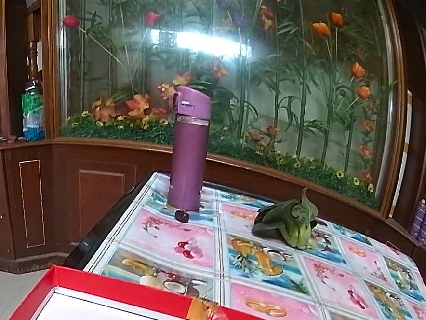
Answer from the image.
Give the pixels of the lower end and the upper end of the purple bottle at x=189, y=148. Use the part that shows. x=181, y=209 and x=193, y=87
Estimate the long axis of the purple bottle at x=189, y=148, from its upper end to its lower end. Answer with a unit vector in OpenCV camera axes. (-0.17, 0.97, 0.17)
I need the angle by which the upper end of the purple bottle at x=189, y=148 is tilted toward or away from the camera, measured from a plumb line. 2° toward the camera.
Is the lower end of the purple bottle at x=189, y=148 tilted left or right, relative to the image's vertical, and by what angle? 6° left.
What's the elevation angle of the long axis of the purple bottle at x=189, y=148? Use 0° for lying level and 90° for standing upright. 86°.
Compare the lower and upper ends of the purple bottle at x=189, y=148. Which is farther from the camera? The lower end.
